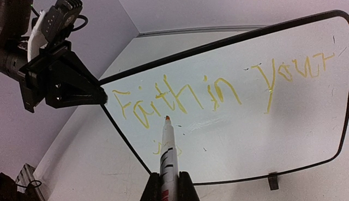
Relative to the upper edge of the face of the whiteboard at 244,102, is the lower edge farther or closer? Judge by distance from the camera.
farther
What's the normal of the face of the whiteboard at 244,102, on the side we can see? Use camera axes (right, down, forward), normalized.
(-0.18, 0.54, -0.82)
